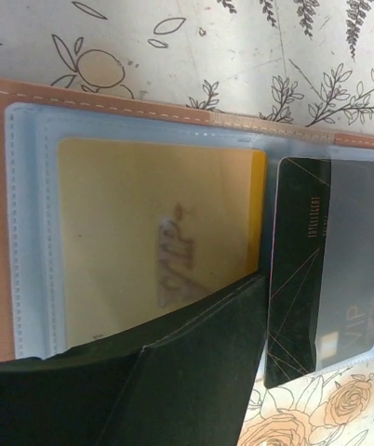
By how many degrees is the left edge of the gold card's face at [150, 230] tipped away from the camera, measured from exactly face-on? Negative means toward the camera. -1
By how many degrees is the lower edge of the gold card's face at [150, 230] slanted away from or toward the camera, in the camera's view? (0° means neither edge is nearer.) away from the camera by 18°
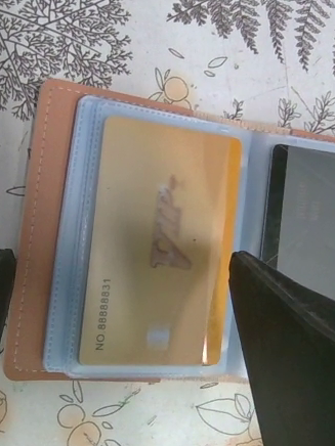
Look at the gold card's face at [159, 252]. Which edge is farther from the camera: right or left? the right edge
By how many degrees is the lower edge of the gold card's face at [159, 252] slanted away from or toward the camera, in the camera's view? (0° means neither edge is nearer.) away from the camera by 6°
